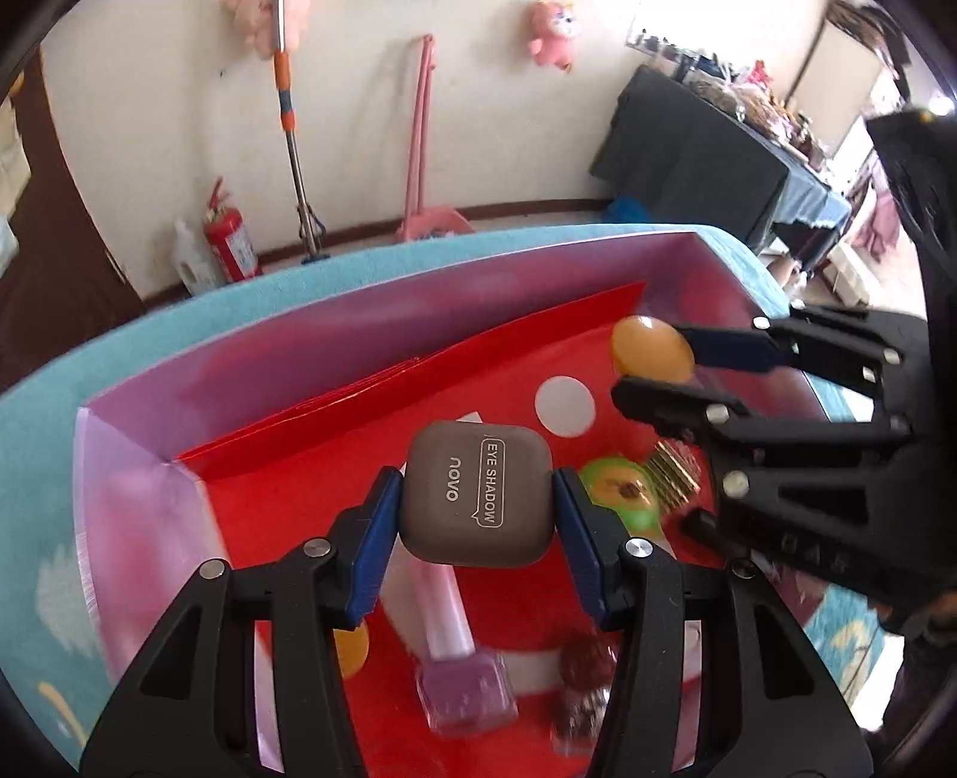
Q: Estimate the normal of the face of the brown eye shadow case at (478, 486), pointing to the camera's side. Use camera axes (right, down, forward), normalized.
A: x=0.06, y=-0.57, z=-0.82
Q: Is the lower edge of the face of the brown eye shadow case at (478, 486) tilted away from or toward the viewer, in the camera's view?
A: toward the viewer
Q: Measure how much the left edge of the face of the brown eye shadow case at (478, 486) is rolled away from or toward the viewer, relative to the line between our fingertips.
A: 2 degrees toward the viewer
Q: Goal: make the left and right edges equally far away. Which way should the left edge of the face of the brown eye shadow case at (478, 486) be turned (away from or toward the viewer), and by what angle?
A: turn it 4 degrees away from the viewer
